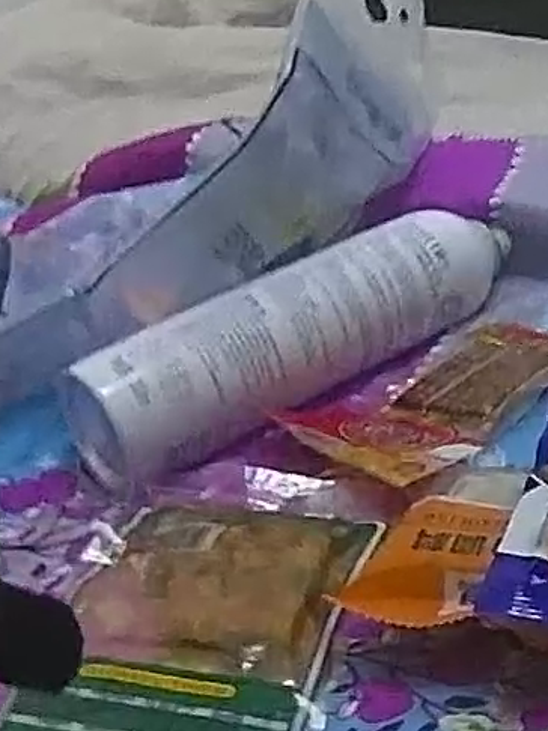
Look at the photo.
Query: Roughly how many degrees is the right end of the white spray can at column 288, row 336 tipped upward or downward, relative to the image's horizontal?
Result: 28° up
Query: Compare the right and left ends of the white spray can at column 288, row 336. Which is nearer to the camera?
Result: left
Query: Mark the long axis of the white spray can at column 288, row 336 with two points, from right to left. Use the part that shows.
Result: column 502, row 231 and column 79, row 452
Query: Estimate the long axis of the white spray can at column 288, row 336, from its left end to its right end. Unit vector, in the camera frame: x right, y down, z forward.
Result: [0.78, -0.41, 0.48]
